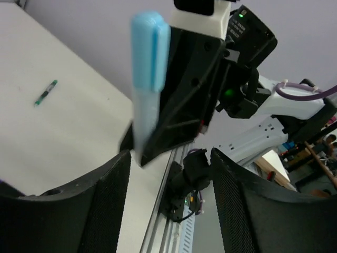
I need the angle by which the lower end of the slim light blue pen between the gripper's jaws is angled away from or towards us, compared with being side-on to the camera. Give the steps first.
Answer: Ends: lower (139, 163); upper (155, 12)
Axis, upper to lower (right, down, forward): (-0.16, 0.71, 0.69)
Result: away by 40 degrees
